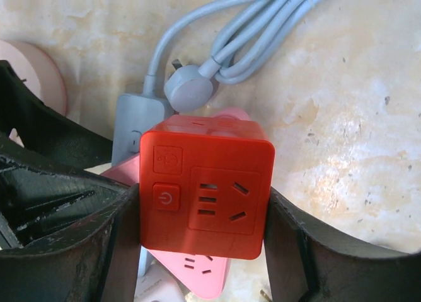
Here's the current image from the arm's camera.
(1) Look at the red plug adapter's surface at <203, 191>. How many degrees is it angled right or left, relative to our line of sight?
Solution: left by 5 deg
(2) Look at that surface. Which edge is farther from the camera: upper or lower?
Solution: lower
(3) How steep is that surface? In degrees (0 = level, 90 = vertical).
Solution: 10 deg
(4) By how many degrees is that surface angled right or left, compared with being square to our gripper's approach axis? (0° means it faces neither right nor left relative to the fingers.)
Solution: left by 4 deg
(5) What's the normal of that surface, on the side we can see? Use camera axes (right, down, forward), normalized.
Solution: (-0.06, 0.24, -0.97)
